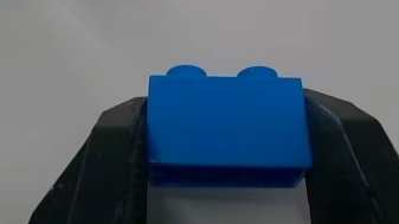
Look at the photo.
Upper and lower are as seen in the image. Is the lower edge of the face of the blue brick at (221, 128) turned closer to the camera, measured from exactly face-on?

yep

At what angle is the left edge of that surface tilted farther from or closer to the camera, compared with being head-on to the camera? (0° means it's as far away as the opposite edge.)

closer by 5°

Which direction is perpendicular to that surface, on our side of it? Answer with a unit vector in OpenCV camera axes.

(0.04, -0.36, -0.93)

